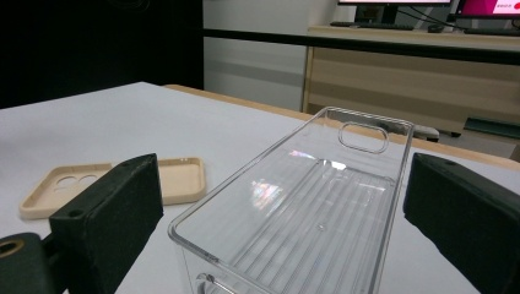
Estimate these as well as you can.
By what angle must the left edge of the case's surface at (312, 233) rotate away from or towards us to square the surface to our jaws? Turn it away from us by 1°
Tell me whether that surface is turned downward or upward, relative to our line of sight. Upward
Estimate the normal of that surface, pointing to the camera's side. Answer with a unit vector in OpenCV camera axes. (0.03, -0.89, -0.45)
